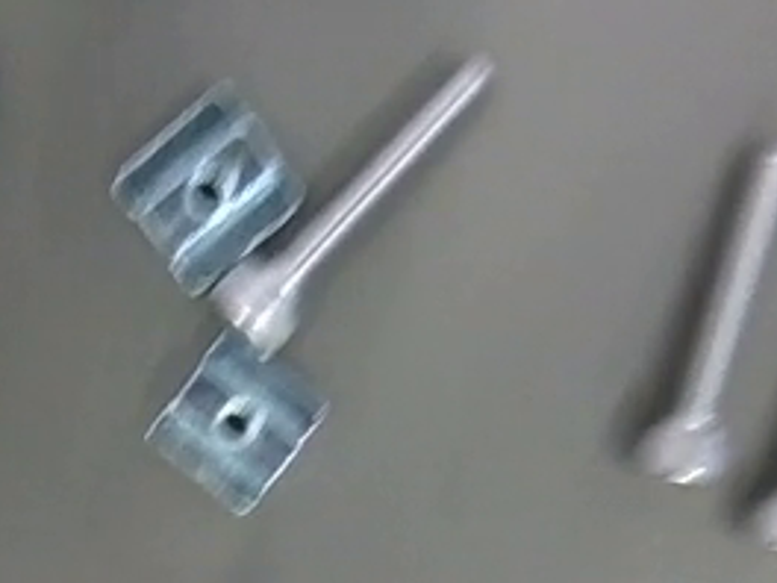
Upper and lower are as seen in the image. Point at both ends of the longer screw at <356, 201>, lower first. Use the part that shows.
<235, 328> and <490, 60>

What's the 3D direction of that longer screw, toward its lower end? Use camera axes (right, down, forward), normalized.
(-0.69, 0.69, -0.23)

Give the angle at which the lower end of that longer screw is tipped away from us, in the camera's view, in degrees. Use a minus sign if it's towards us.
-15

